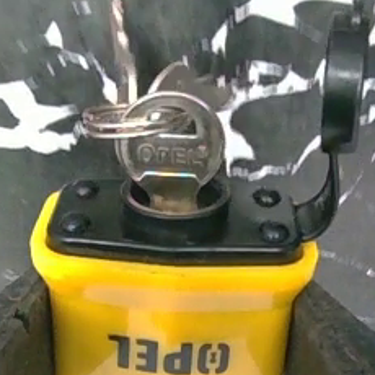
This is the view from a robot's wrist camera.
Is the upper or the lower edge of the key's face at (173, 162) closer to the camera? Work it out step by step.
Normal (right, down, forward): x=0.06, y=0.30, z=-0.95
Result: Upper
